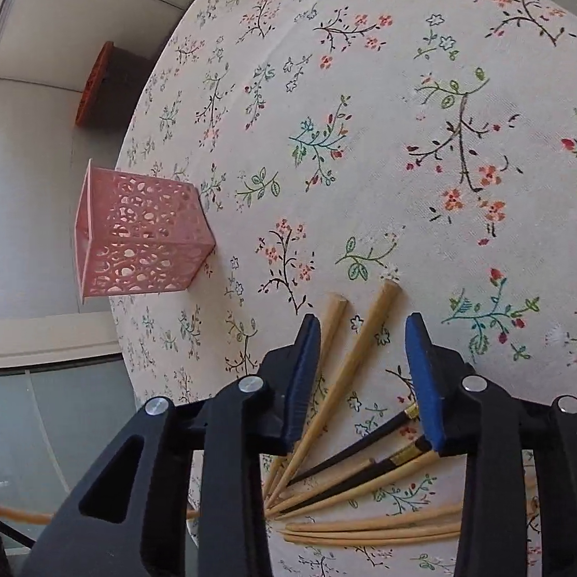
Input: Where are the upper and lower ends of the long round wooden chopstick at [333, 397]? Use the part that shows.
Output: [395, 282] and [267, 506]
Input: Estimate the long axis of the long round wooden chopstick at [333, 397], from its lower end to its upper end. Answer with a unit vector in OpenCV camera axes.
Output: x=0.33, y=-0.84, z=-0.43
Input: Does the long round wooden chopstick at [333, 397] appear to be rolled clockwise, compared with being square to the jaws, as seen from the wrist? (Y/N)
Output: Y
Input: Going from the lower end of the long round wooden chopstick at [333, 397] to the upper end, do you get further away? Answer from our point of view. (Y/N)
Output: N
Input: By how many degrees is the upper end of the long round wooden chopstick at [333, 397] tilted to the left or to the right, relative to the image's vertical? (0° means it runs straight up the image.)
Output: To the right by 30 deg
